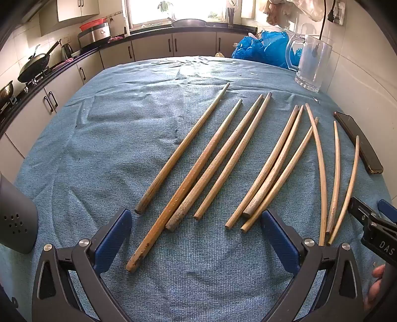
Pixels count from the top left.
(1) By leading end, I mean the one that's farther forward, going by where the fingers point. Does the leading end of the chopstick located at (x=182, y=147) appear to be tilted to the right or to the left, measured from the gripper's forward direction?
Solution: to the right
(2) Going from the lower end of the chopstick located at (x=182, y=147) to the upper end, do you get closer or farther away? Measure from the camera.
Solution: farther away
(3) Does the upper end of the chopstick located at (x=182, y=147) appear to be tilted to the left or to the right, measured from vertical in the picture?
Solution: to the right
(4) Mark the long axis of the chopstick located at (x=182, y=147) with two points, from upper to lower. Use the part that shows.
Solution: (x=230, y=83) and (x=137, y=213)
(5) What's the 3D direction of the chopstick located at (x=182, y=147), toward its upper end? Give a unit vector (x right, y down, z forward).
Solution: x=0.42, y=-0.72, z=0.55
